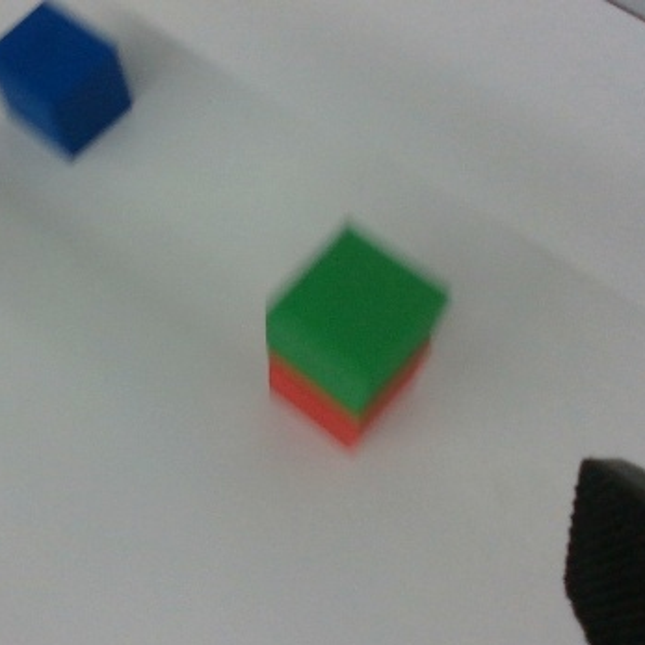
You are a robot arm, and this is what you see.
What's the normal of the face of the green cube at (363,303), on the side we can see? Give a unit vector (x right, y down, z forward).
(0.02, -0.28, -0.96)
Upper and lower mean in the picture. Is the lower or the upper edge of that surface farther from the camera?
Upper
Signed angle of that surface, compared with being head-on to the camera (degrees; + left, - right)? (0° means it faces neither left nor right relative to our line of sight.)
-4
